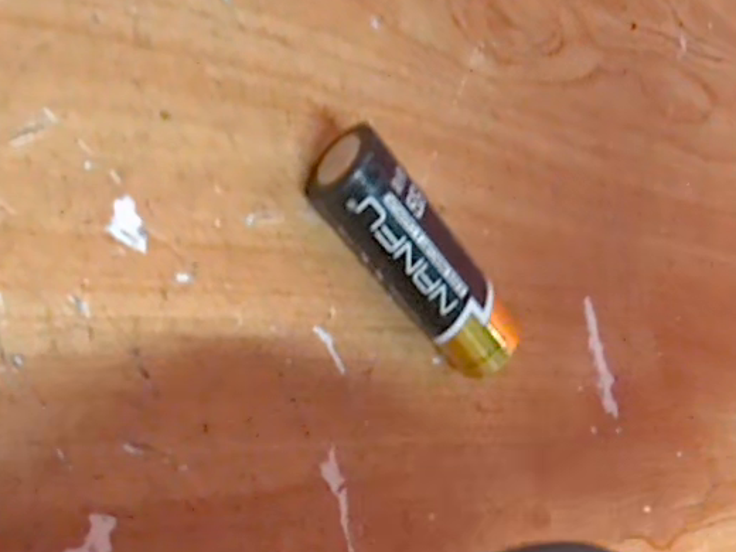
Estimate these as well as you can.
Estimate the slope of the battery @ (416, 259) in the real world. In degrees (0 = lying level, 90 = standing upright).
1 degree
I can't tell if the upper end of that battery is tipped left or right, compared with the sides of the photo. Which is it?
left
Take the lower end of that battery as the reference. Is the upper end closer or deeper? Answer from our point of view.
closer
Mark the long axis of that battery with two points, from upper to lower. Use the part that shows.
(328, 146) and (501, 367)
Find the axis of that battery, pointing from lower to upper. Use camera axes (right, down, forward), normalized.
(-0.62, -0.64, -0.45)
